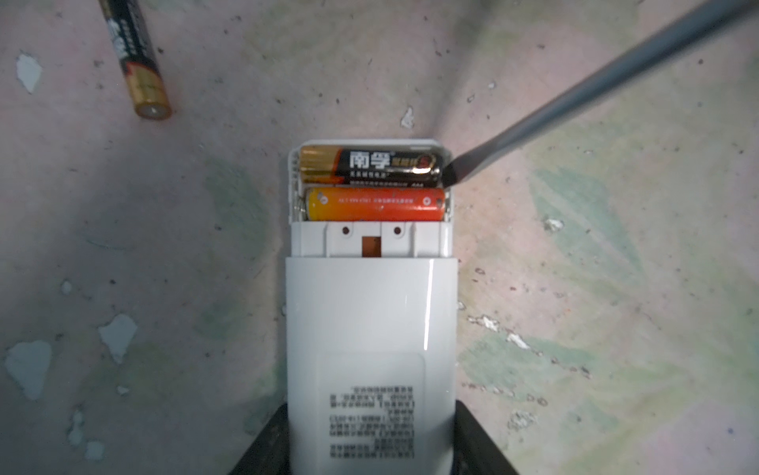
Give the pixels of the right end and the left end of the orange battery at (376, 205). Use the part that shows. (447, 206) and (305, 204)
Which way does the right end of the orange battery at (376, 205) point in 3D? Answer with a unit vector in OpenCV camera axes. x=1.00, y=0.01, z=0.04
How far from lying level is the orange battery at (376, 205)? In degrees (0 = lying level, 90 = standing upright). 1°
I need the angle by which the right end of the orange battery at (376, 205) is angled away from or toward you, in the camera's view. 2° away from me
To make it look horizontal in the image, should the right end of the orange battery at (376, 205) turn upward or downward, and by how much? Turn it 1° upward
